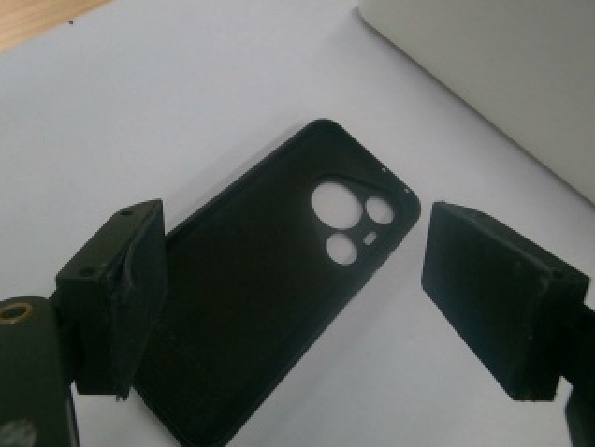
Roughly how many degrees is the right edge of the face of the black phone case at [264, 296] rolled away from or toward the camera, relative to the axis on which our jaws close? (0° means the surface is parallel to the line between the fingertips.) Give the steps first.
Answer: Normal (right, down, forward): (0.33, -0.41, -0.85)
Line between the fingertips: (0.99, 0.00, 0.10)
Result: away from the camera by 14 degrees
